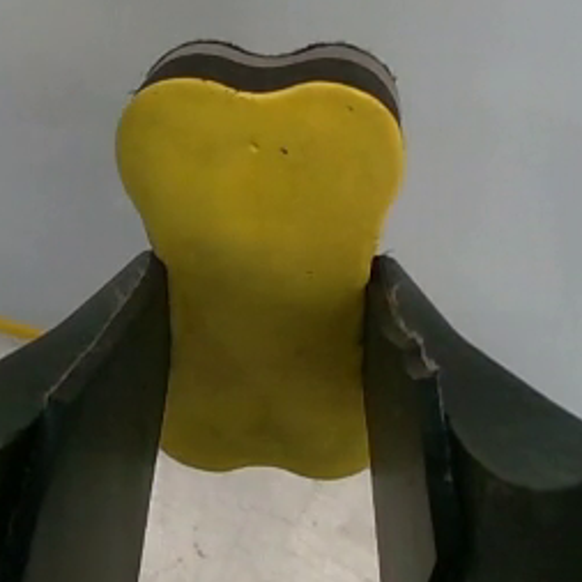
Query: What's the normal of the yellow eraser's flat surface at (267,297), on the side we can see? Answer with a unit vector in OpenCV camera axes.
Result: x=-0.07, y=0.61, z=-0.79
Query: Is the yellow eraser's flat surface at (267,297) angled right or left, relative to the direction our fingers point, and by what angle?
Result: 3 degrees left
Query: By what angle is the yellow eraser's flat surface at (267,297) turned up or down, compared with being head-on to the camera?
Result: 38 degrees down
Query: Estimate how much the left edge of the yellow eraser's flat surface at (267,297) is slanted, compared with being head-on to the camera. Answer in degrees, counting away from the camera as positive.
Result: 7
